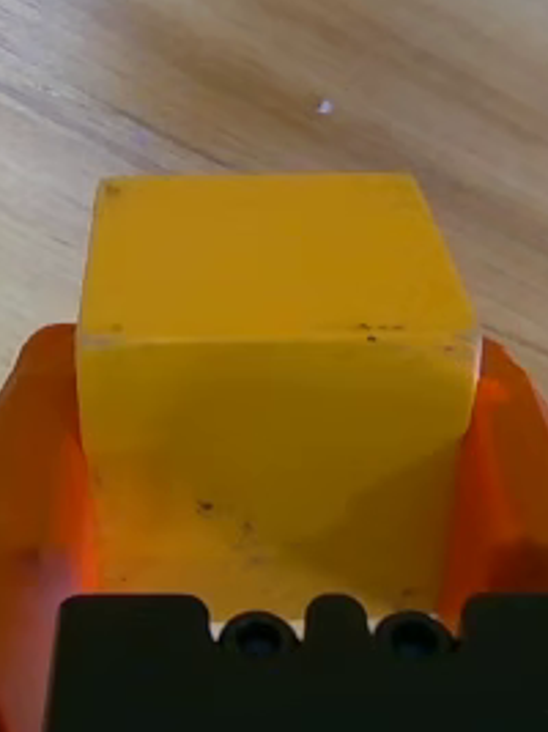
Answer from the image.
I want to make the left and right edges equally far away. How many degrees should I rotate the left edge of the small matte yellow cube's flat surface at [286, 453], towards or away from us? turn it 6 degrees away from us
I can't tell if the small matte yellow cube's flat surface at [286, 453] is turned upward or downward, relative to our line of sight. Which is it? down
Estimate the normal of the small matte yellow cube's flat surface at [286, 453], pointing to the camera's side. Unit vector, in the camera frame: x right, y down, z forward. (0.07, 0.54, -0.84)
